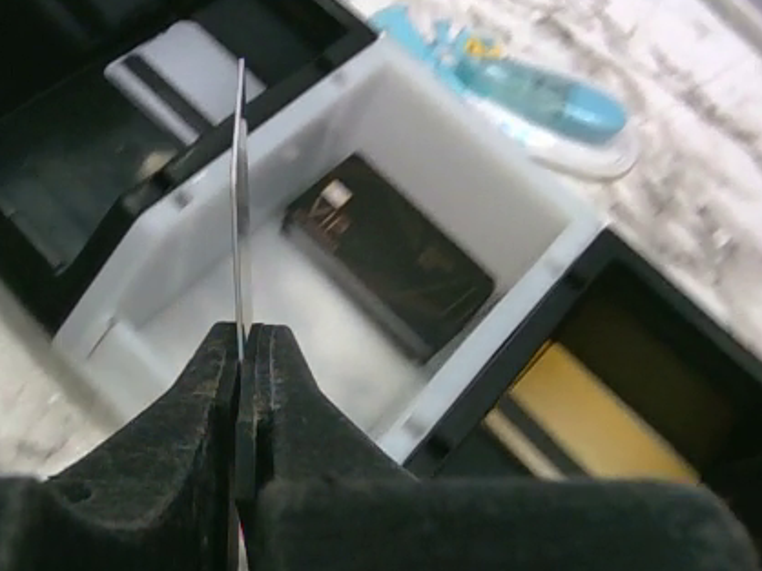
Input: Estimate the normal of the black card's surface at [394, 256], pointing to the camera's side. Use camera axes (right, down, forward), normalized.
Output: x=0.30, y=-0.39, z=-0.87
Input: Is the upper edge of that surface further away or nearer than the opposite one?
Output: further away
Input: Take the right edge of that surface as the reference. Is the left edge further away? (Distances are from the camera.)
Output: nope
